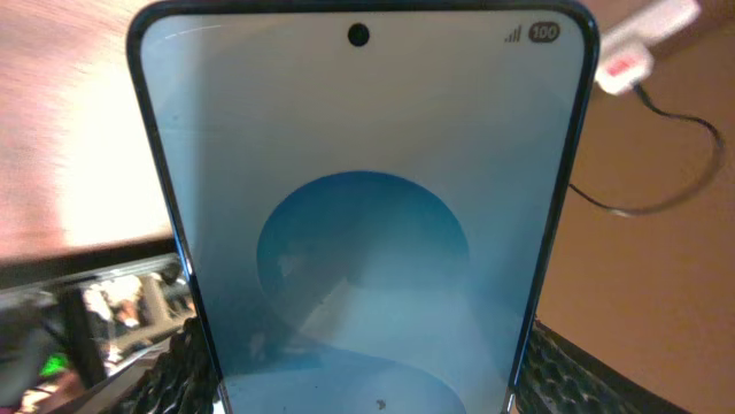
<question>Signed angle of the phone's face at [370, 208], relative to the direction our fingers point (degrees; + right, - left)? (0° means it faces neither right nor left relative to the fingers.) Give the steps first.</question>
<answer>Normal (right, down, forward): [-0.01, 0.42, -0.91]
Fingers: [0.00, -0.44, 0.90]
Result: 0</answer>
